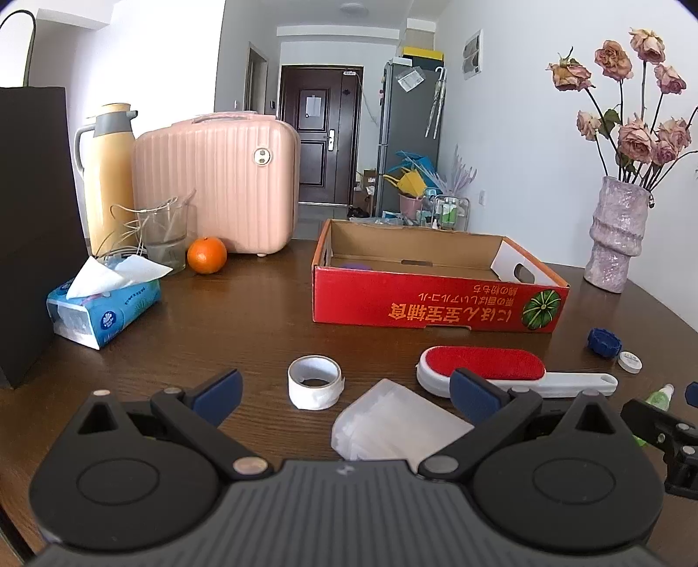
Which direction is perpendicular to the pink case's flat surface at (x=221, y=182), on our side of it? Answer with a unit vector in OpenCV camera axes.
(0.05, 0.43, -0.90)
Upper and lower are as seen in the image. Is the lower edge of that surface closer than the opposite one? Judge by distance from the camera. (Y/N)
N
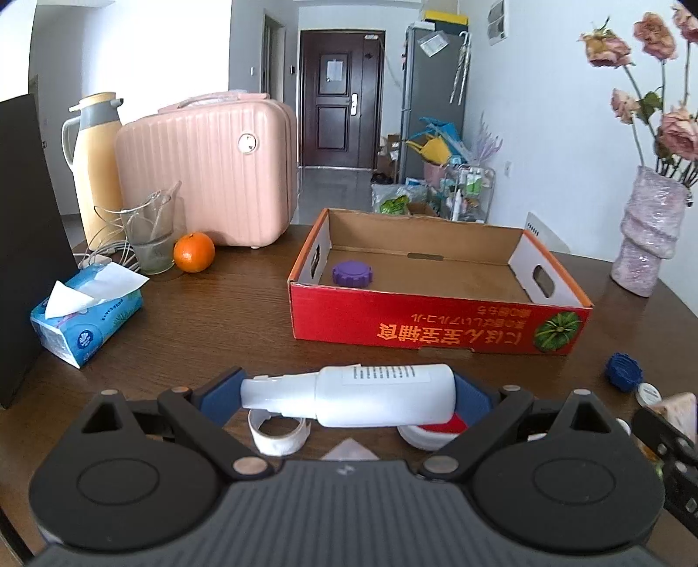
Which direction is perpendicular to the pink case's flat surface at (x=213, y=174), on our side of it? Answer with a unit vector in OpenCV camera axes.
(-0.03, 0.53, -0.85)
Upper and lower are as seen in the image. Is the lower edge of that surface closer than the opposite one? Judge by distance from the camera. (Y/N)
N
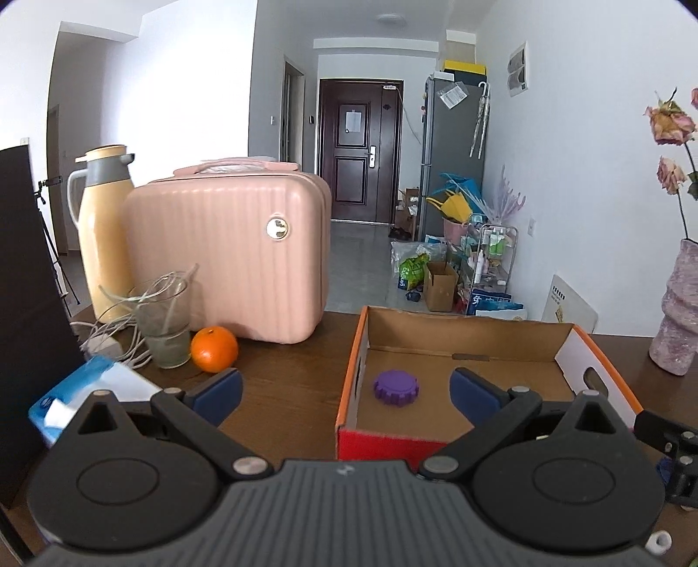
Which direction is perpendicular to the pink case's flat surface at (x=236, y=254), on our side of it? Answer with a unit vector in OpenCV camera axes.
(-0.08, 0.40, -0.91)
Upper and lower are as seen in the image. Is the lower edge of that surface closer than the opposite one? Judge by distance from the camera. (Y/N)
N
